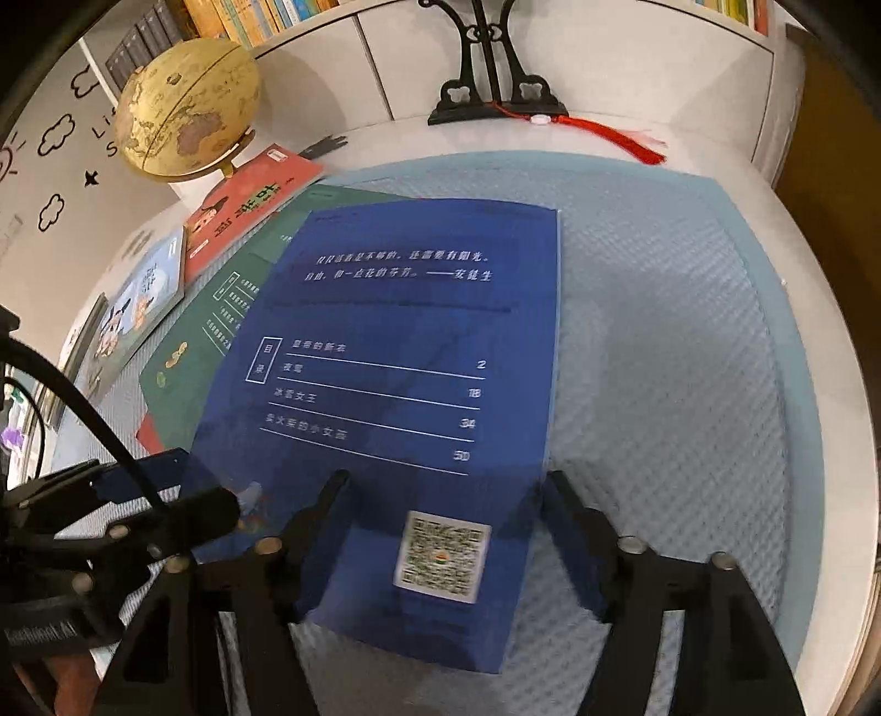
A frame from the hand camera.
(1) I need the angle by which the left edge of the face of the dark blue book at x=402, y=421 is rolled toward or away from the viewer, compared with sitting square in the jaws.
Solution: Away by 10°.
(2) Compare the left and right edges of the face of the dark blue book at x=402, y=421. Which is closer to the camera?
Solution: Right.
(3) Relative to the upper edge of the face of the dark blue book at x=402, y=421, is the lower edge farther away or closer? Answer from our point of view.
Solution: Closer.
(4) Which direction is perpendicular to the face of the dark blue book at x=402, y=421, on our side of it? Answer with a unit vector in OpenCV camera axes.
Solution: [-0.17, -0.48, -0.86]
